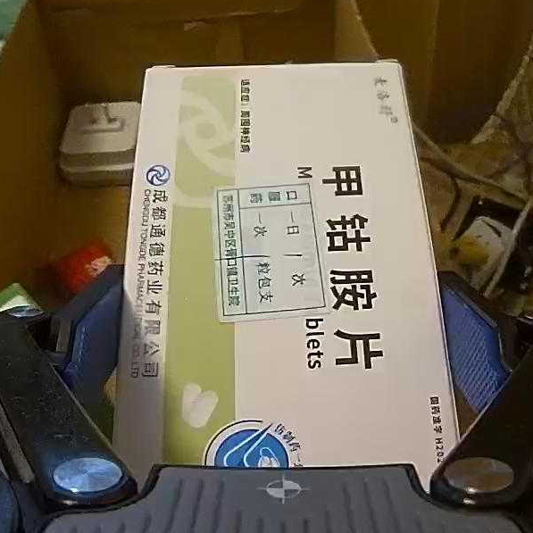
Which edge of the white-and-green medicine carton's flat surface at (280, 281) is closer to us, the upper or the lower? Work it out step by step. Normal (right, down, forward): (-0.02, -0.42, -0.91)
Result: the lower edge
